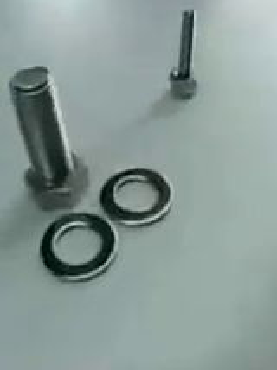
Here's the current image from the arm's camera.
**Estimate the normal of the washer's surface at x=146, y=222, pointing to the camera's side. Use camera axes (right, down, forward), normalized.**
x=0.00, y=-0.67, z=-0.74

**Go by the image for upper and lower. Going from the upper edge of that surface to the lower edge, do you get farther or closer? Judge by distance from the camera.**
closer

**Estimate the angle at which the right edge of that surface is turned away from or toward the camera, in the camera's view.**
away by 1°

